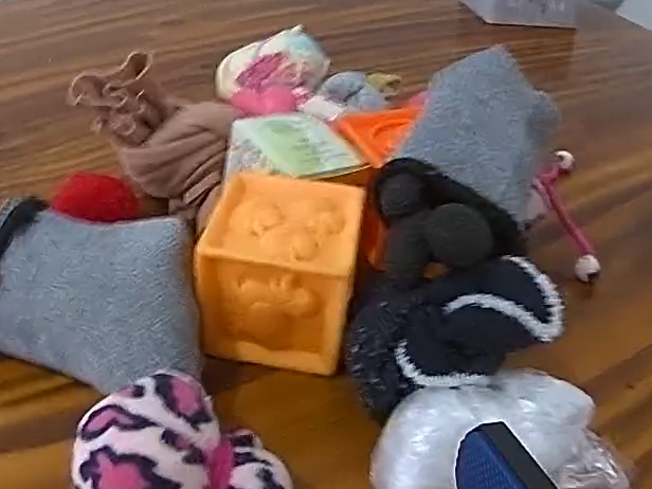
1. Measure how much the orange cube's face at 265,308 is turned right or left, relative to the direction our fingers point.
Left by 17°
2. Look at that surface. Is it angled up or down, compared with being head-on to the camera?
Down
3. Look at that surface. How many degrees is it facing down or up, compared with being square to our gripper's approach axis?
Down by 23°
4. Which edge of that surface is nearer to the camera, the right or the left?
Right
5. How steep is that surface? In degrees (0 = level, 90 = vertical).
89°
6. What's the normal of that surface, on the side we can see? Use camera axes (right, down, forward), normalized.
[-0.11, 0.60, -0.80]
